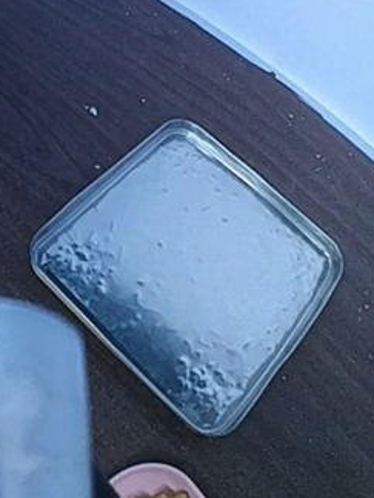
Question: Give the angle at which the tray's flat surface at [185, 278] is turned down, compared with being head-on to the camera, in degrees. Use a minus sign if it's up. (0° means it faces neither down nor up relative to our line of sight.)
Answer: -23

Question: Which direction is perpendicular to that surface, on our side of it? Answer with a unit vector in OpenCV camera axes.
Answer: (0.34, -0.42, -0.84)

